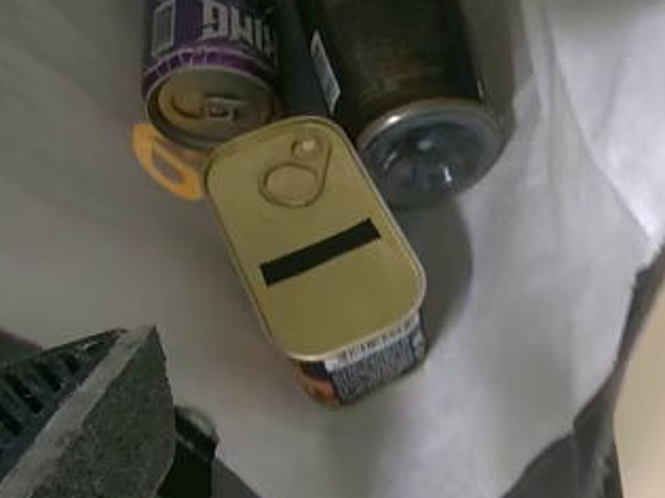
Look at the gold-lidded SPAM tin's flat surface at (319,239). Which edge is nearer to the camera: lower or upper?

lower

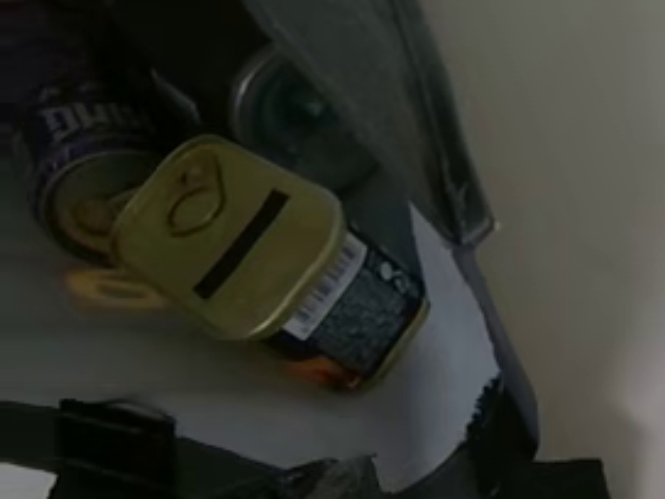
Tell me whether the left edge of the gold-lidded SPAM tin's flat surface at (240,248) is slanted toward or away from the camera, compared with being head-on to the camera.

away

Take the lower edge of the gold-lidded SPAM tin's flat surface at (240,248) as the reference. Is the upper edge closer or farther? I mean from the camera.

farther

